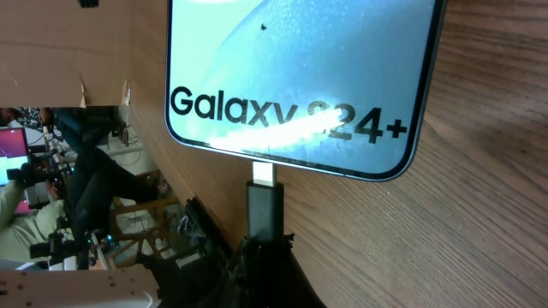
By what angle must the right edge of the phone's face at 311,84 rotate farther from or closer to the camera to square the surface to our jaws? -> turn it farther from the camera by 21 deg
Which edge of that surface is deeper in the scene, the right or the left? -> left
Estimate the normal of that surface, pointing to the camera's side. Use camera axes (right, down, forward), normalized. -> [-0.35, 0.14, -0.92]
